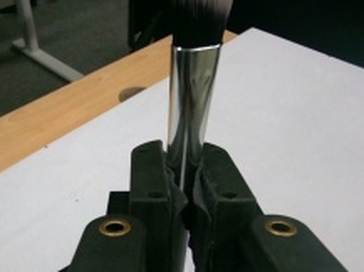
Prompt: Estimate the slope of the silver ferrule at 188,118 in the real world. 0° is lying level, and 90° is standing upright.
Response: 79 deg

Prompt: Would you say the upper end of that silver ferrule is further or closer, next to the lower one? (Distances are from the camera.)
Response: closer

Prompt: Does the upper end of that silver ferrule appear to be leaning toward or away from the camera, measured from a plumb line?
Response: away

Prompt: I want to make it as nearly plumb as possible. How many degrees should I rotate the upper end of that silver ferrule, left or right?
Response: 0 deg

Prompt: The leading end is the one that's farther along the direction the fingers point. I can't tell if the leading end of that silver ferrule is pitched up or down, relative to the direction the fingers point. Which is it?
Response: down

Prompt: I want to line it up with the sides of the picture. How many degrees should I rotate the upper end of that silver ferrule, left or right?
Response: turn it left by 7 deg

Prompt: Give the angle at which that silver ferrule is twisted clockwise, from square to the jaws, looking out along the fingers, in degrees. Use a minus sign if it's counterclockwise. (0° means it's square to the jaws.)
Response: 3

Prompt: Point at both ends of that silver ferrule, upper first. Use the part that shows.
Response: 198,42 and 179,188

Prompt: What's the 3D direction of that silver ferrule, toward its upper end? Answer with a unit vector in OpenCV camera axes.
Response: x=0.10, y=-0.88, z=-0.47

